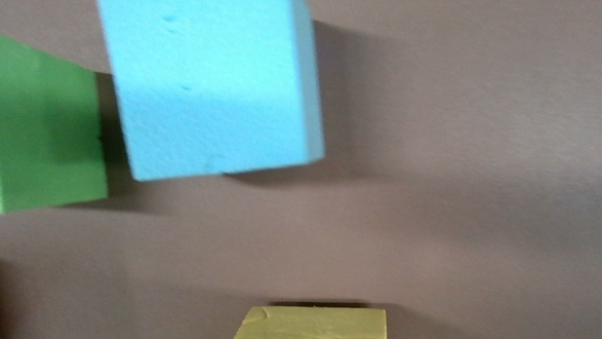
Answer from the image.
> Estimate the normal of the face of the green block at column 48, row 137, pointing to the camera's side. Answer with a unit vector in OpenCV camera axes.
(0.99, 0.03, -0.17)
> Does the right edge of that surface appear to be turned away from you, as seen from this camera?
yes
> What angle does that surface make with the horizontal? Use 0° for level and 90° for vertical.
90°
